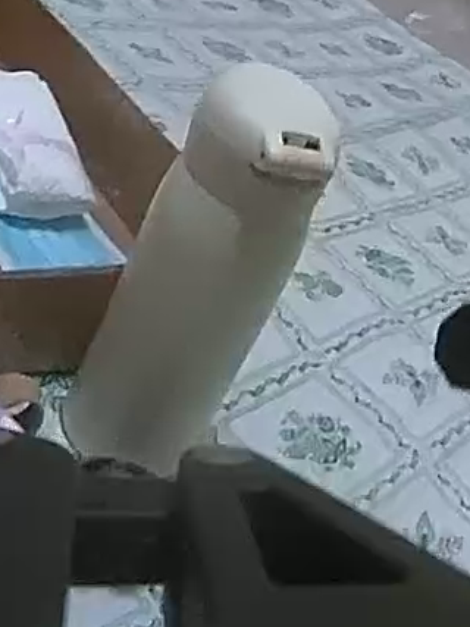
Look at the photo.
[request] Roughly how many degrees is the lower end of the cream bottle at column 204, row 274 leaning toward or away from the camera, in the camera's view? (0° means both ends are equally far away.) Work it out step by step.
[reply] Ends: lower column 106, row 471; upper column 287, row 70
Axis, upper to lower (right, down, forward): (-0.38, 0.77, 0.51)
Result: 31 degrees away
